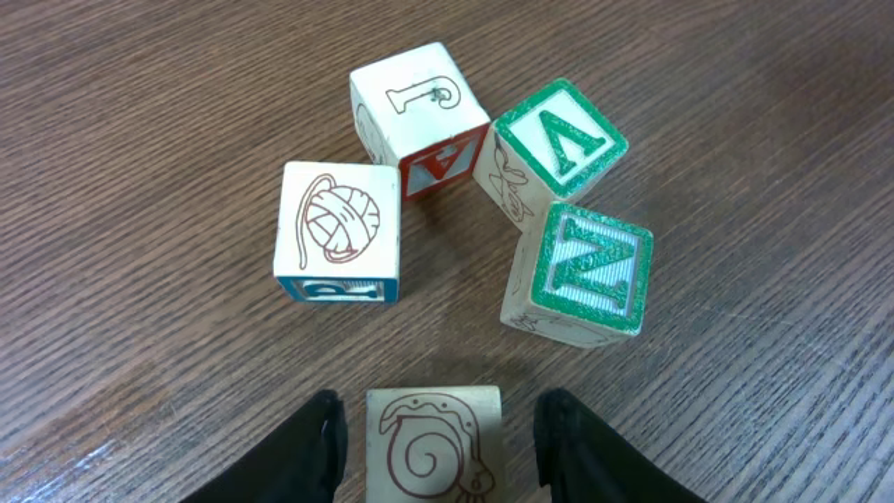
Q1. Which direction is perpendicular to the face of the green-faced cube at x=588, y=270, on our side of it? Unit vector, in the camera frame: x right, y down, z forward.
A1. [0.12, -0.31, -0.95]

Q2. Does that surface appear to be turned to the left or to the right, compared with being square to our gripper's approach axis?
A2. to the right

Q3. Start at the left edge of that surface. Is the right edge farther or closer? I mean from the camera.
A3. farther

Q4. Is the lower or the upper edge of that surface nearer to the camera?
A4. the lower edge

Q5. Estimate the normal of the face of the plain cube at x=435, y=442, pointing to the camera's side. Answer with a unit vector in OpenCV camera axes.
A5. [0.11, -0.30, -0.95]

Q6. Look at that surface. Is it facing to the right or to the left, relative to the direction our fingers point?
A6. to the right

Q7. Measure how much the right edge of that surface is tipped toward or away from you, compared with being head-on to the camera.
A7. away from me by 5°

